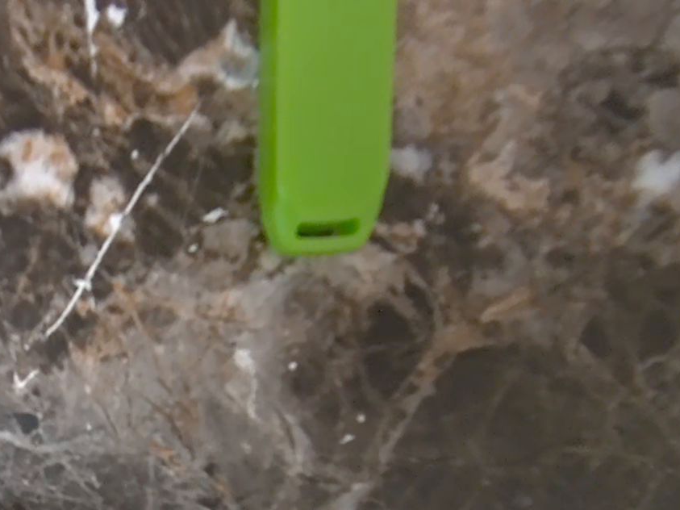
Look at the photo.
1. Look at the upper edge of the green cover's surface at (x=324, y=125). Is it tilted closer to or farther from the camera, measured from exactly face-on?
farther
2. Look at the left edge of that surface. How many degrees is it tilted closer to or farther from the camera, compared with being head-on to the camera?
closer by 25 degrees
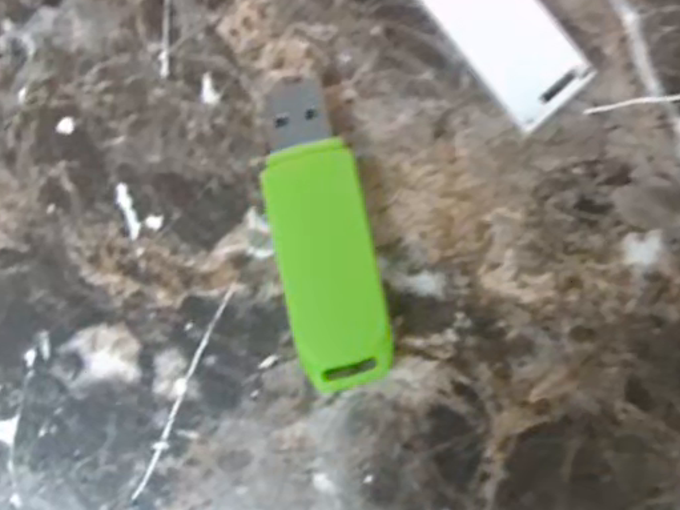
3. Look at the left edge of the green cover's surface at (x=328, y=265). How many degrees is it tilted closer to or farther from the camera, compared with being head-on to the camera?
farther by 9 degrees
